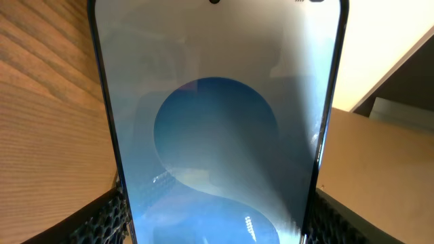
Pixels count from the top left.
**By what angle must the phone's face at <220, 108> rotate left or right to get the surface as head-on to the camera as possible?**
turn it right by 1 deg

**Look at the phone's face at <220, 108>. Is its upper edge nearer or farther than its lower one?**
nearer

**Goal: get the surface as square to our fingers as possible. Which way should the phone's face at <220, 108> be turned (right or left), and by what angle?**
turn it right by 1 deg

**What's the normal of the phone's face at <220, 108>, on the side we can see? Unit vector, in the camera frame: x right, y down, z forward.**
(-0.03, 0.31, -0.95)

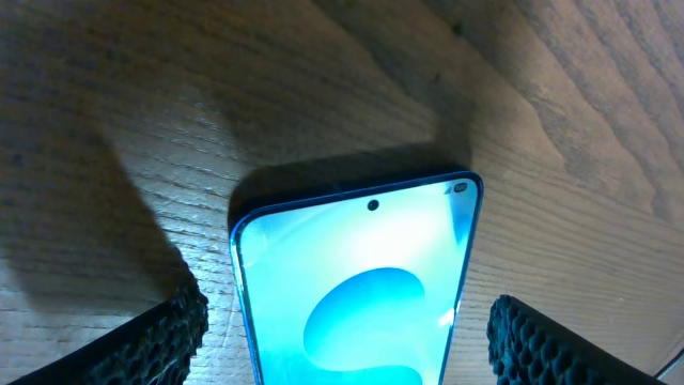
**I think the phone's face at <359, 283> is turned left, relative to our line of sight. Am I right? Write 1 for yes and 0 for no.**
0

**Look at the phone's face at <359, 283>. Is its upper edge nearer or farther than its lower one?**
nearer

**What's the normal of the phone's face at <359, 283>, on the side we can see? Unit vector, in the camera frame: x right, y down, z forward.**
(0.35, 0.43, -0.83)

